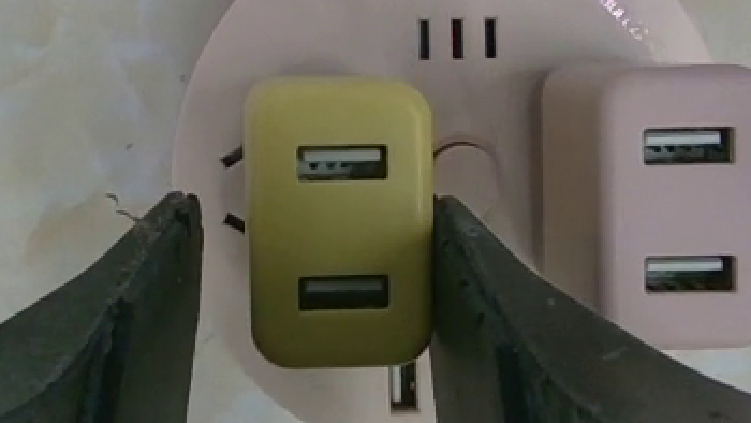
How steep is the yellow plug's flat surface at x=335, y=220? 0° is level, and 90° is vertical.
1°

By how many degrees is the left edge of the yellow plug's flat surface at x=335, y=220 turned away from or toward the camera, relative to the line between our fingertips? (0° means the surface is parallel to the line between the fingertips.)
toward the camera by 4°

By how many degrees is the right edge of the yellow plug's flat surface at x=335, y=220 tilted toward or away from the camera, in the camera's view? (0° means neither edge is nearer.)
away from the camera by 6°

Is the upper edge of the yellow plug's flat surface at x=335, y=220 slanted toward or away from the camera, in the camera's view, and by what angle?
toward the camera by 10°

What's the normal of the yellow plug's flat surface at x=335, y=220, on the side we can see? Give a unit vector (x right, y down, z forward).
x=0.14, y=0.16, z=-0.98

